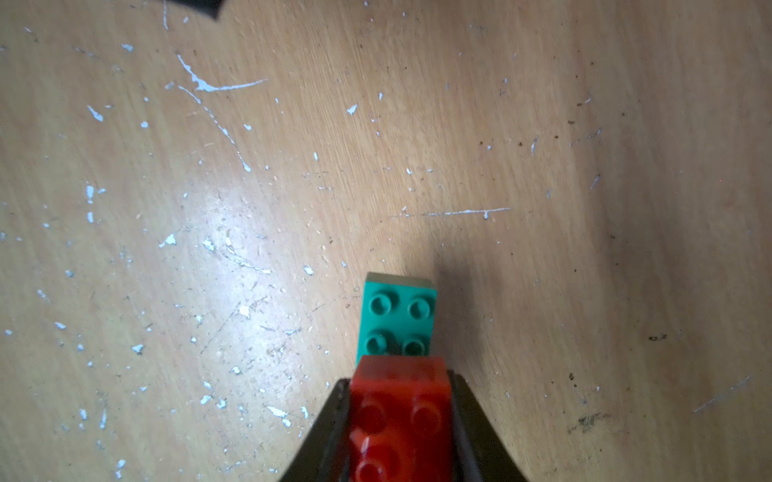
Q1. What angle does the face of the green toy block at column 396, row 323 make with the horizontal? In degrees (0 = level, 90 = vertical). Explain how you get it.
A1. Normal (right, down, forward): (0.00, 0.00, -1.00)
Up: (0.01, 0.09, -1.00)
Result: 5 degrees

